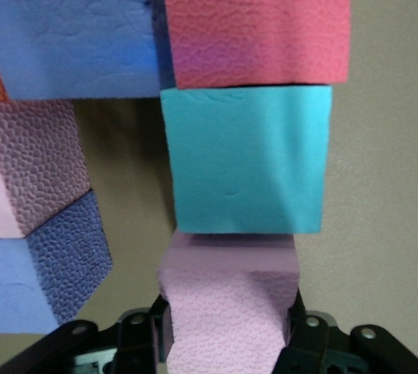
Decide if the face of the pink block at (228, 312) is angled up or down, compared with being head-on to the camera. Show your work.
Normal (right, down, forward): [-0.15, 0.32, -0.93]
Result: down

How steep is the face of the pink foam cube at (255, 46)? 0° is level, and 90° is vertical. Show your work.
Normal (right, down, forward): [-0.19, 0.37, -0.91]
Up: [-0.19, 0.37, -0.91]
Result: 0°

